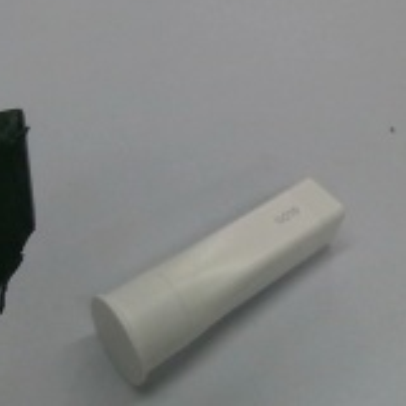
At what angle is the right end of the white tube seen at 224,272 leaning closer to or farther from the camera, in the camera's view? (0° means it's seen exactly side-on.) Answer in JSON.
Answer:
{"direction": "farther", "degrees": 29}
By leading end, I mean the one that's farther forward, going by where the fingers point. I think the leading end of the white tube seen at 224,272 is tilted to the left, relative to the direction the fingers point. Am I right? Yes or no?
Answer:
no
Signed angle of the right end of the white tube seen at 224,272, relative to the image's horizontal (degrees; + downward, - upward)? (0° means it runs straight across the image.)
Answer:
-33
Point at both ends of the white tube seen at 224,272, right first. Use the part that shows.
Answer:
335,198 and 105,349
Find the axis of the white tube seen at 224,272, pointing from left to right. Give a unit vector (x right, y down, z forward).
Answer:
[0.77, -0.42, 0.48]
